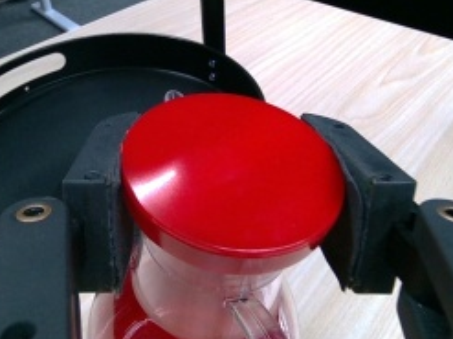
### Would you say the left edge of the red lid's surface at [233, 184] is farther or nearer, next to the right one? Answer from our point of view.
Nearer

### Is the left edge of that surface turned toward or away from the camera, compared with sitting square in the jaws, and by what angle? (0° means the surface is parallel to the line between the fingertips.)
4° toward the camera

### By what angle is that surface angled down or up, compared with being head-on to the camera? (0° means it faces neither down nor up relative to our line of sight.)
42° up

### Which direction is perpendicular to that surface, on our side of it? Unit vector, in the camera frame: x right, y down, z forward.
x=0.14, y=-0.69, z=-0.71

